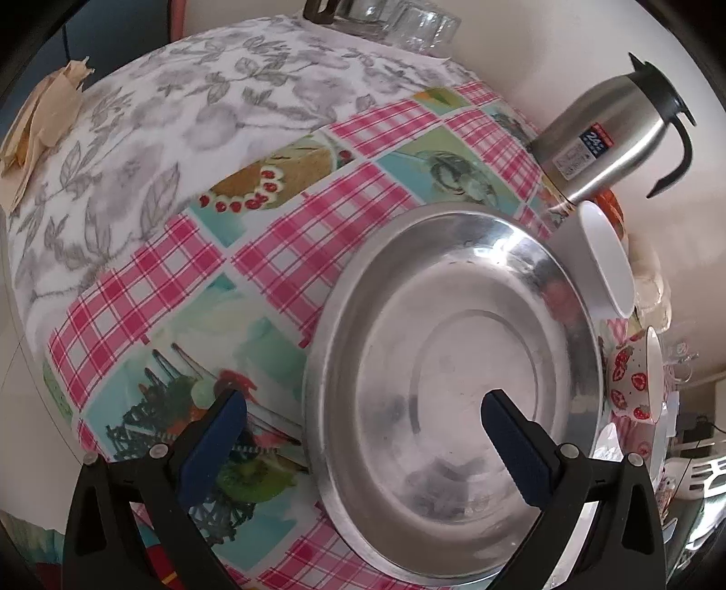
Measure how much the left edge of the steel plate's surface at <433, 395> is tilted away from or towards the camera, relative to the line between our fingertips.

Towards the camera by 17 degrees.

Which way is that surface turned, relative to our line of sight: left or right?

Right.

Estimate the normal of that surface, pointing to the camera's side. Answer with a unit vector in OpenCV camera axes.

[0.31, -0.32, -0.90]

